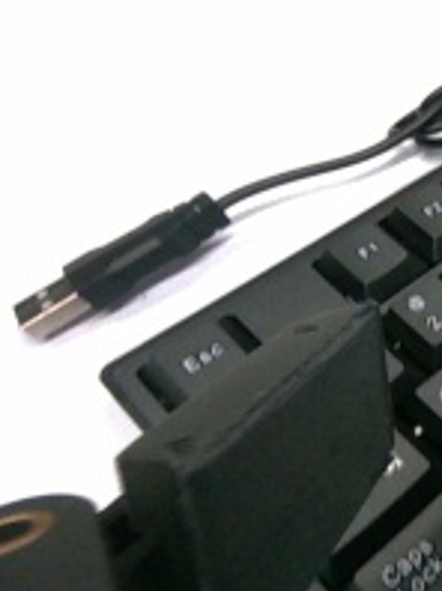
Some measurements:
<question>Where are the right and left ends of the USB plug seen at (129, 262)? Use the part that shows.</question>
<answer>(219, 204) and (24, 329)</answer>
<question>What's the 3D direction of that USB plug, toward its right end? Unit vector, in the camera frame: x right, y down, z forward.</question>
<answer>x=0.76, y=-0.64, z=0.06</answer>
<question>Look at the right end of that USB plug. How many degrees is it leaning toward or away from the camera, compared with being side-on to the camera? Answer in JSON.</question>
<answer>{"direction": "away", "degrees": 1}</answer>
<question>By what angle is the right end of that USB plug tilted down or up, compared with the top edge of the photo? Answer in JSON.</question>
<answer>{"direction": "up", "degrees": 33}</answer>
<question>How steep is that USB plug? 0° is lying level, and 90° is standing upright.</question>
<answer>7°.</answer>
